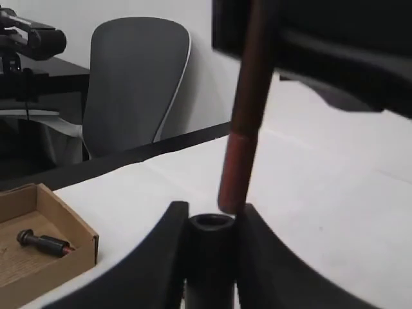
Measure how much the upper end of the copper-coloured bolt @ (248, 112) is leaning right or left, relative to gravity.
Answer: 1 degree right
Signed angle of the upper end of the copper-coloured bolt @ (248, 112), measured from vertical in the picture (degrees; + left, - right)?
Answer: -9
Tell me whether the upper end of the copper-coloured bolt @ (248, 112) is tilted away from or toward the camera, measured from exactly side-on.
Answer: toward the camera
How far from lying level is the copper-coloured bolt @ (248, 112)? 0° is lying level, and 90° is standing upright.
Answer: 85 degrees
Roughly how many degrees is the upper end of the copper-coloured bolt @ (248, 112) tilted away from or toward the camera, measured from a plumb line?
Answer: 5 degrees toward the camera
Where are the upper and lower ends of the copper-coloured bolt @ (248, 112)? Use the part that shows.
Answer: (265, 0) and (232, 214)
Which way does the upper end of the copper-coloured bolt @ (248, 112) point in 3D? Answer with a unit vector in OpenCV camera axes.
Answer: x=0.08, y=-0.87, z=-0.49
